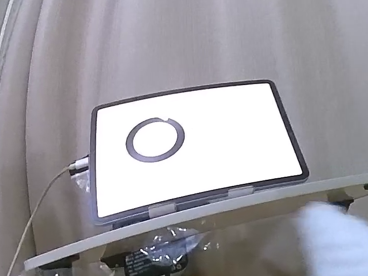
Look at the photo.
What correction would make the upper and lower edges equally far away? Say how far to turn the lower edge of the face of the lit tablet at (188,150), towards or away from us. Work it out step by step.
Normal (right, down, forward): [-0.02, -0.68, -0.74]
Result: turn it 41° away from us
